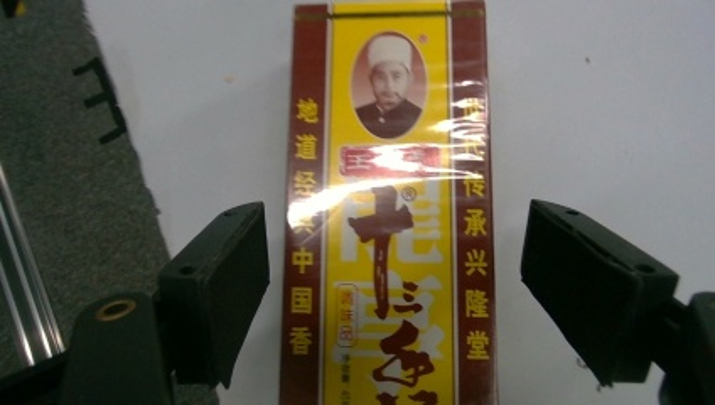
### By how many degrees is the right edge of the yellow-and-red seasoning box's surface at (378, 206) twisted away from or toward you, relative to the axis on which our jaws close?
3° toward

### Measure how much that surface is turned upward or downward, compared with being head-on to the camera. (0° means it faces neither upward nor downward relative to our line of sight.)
7° up

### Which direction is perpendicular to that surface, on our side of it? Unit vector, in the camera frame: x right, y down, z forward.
(-0.06, -0.13, -0.99)

